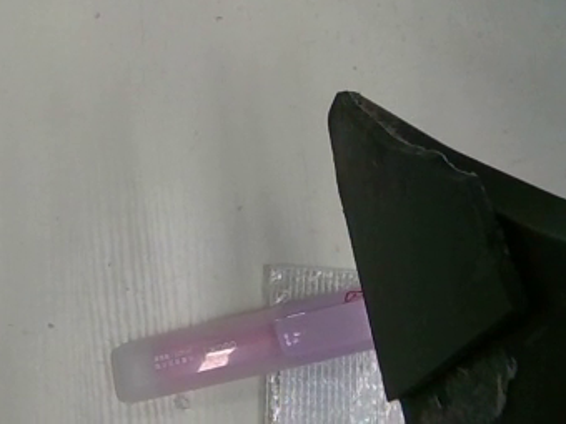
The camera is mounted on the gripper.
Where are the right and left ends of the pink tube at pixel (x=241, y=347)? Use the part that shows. (x=370, y=317) and (x=112, y=376)
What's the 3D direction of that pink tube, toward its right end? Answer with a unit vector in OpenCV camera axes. (0.96, -0.27, -0.11)
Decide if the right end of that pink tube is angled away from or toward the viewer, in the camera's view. toward the viewer
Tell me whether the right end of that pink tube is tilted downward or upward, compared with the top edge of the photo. upward
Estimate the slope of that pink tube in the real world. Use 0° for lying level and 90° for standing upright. 6°
